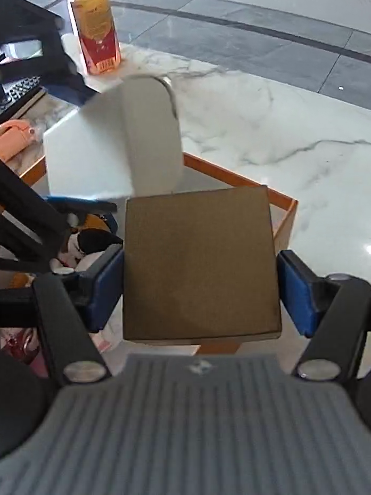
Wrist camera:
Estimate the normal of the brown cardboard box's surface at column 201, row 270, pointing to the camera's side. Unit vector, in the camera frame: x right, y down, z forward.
[-0.14, -0.31, -0.94]
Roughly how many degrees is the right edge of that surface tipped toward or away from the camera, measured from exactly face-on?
6 degrees toward the camera
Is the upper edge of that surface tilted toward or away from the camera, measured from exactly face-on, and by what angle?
15 degrees away from the camera
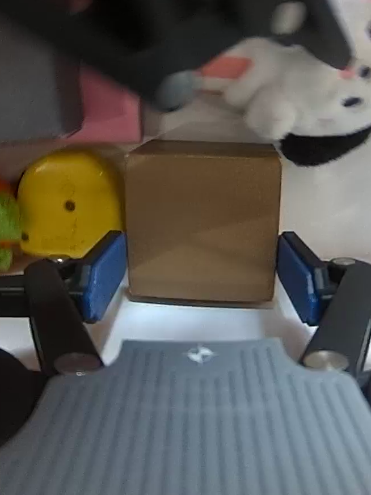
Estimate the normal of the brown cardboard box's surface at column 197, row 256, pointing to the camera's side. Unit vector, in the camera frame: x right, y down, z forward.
[-0.10, -0.09, -0.99]
